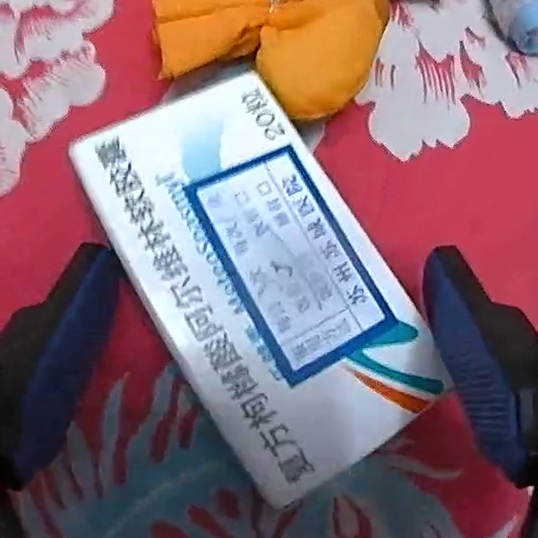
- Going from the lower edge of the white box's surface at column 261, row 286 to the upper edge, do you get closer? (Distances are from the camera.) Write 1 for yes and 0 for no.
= 0
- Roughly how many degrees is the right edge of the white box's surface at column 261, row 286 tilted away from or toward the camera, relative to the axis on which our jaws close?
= 7 deg away
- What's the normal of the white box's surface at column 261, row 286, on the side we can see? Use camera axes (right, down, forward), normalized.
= [0.13, -0.23, -0.96]
